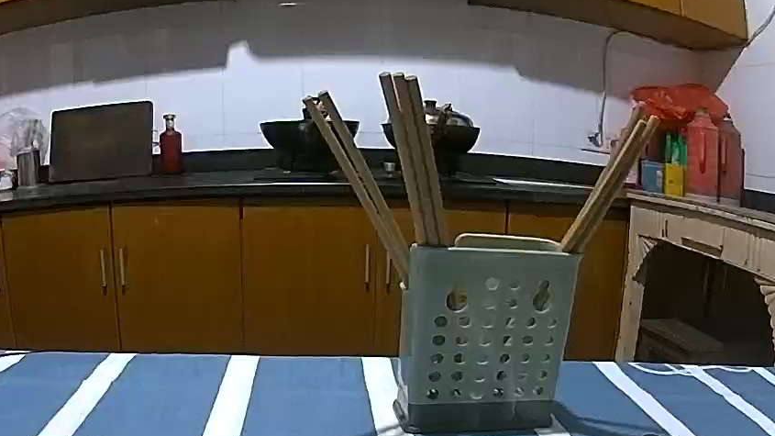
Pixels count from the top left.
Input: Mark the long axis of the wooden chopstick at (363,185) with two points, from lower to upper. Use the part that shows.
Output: (410,278) and (313,94)
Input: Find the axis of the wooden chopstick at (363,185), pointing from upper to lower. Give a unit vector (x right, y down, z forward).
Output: x=0.42, y=0.84, z=0.34
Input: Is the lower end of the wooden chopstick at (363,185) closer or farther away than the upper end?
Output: Farther away
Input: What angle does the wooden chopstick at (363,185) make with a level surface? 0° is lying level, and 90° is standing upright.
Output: 59 deg
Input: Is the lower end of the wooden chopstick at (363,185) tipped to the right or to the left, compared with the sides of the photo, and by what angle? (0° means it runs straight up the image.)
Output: 28 deg to the right
